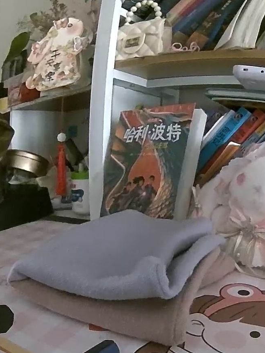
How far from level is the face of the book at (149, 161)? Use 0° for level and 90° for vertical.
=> 74°
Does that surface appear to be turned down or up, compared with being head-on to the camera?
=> Up
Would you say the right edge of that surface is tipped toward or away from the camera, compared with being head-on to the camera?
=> Toward
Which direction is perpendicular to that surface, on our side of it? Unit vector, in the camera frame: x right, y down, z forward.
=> (-0.69, -0.21, -0.70)
